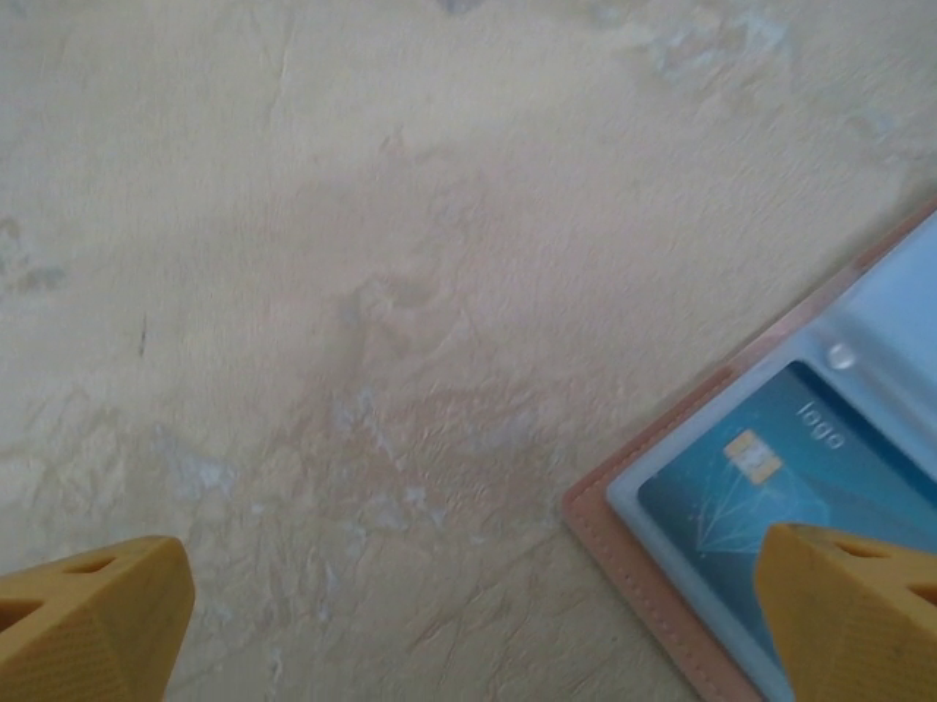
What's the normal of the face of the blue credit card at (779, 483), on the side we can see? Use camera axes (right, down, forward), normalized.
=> x=-0.17, y=-0.30, z=-0.94
